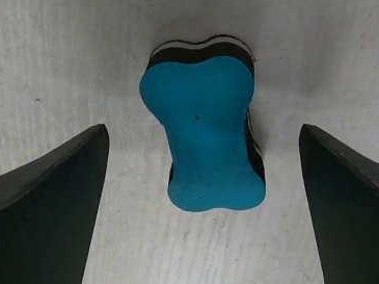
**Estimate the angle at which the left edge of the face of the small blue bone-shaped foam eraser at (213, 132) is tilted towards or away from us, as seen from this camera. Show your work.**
Normal (right, down, forward): x=-0.05, y=0.61, z=-0.79
Result: 0 degrees

